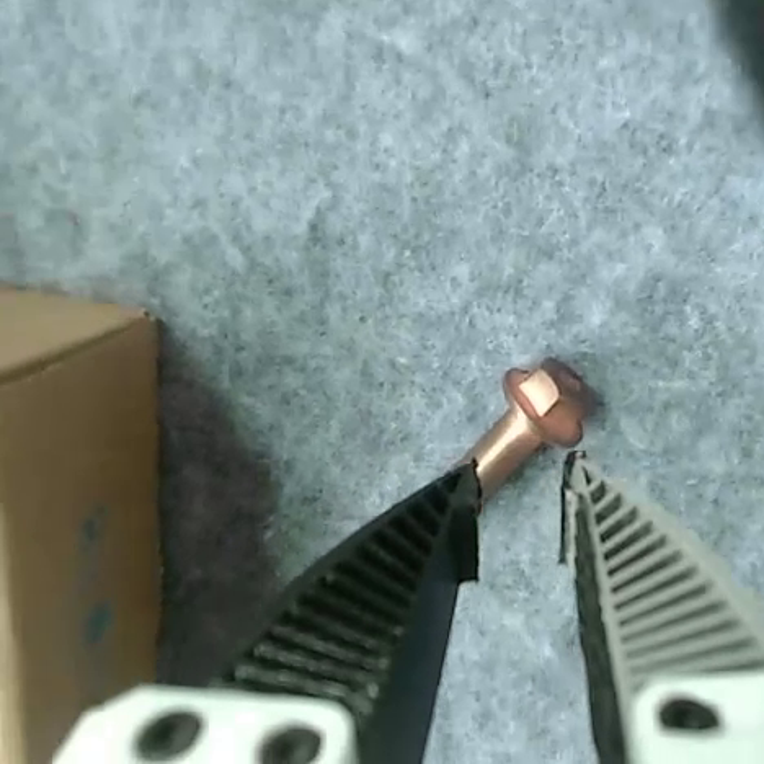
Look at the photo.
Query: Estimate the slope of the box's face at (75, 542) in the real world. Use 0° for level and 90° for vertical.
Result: 89°
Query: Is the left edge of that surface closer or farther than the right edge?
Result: closer
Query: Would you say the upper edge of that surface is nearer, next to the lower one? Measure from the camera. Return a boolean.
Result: true
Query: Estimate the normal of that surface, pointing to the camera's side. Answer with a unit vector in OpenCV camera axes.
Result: (0.97, 0.15, -0.17)
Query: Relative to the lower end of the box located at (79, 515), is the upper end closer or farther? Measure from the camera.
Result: closer
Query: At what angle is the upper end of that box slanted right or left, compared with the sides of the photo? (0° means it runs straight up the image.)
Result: 1° left
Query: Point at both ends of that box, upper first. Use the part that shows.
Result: (76, 292) and (84, 754)
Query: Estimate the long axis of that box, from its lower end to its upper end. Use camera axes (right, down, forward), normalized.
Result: (0.09, -0.96, -0.28)
